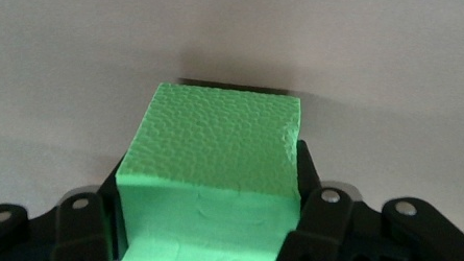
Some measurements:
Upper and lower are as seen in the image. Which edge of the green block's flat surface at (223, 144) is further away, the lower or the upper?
upper
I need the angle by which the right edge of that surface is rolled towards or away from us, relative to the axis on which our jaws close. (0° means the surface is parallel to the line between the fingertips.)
6° away
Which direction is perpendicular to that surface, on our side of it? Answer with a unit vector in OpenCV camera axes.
x=0.08, y=-0.79, z=-0.61
